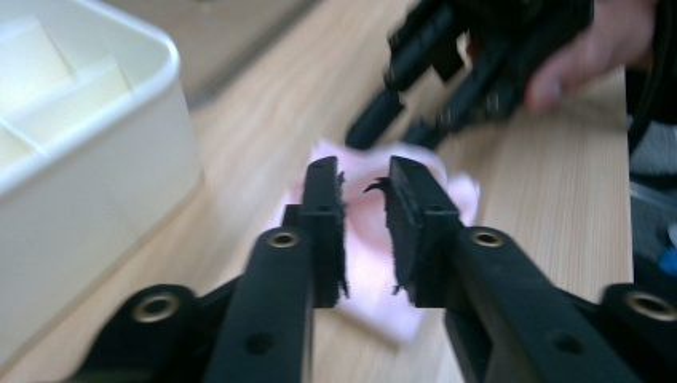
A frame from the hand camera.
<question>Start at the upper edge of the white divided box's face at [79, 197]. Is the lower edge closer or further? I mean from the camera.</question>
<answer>further</answer>
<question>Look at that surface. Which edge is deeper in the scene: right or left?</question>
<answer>right</answer>
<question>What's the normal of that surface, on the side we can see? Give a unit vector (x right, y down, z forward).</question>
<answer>(0.84, 0.52, -0.14)</answer>
